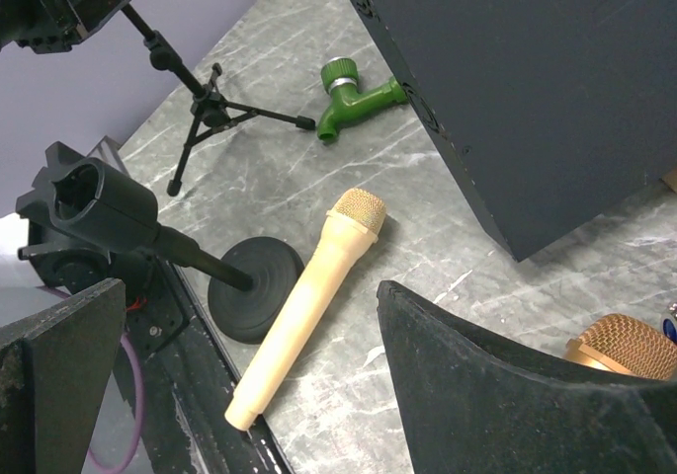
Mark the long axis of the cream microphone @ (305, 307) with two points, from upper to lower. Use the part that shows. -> (371, 194) and (235, 427)
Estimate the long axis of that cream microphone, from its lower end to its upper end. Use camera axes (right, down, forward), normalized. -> [0.50, -0.87, 0.03]
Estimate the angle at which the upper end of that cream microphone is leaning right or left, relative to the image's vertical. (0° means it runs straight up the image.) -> 30 degrees right.
